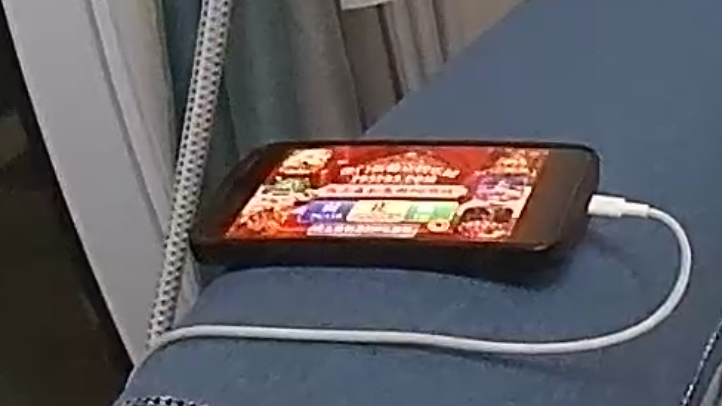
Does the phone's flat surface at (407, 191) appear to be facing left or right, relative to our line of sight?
left

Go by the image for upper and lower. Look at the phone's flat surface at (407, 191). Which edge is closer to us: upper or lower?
lower

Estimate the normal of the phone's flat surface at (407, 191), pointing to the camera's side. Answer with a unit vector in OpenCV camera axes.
x=-0.18, y=-0.84, z=-0.51

